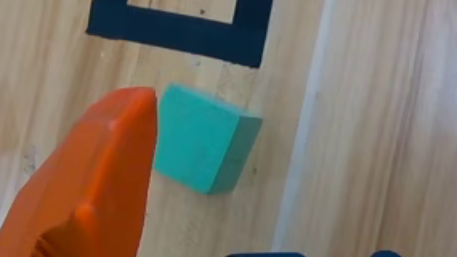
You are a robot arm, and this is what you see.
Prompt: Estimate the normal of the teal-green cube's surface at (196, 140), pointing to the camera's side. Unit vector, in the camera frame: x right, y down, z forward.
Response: (-0.32, -0.02, -0.95)

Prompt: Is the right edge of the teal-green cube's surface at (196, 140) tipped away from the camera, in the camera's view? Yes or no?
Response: no

